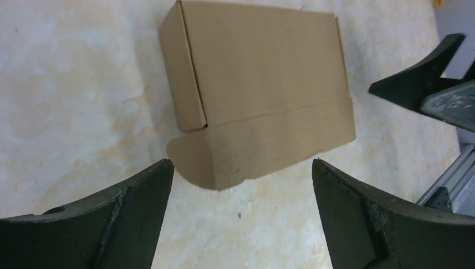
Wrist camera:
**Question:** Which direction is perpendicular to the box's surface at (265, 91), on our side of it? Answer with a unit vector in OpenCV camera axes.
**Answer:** [0.49, -0.05, -0.87]

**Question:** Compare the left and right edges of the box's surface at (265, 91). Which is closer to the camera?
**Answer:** The left edge

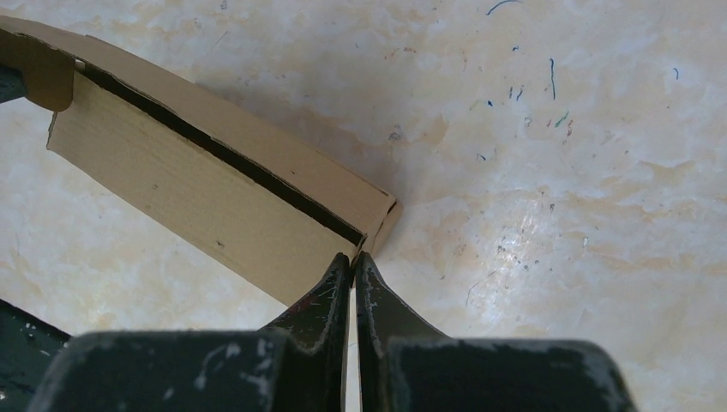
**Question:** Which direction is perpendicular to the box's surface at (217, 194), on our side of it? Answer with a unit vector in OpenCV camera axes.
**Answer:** [-0.27, 0.25, -0.93]

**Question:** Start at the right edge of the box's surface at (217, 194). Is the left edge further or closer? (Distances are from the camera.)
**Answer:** Further

